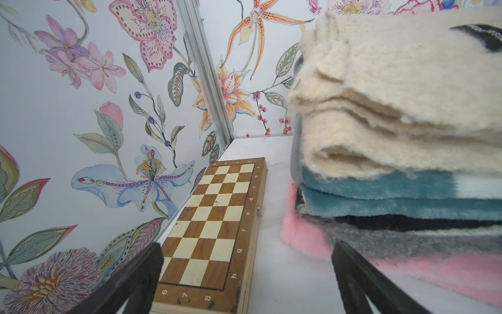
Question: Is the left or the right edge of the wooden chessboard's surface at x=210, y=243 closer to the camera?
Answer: the right edge

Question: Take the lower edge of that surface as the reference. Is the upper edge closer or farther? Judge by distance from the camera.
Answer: farther

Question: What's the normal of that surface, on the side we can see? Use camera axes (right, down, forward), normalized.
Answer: (-0.23, -0.83, -0.51)

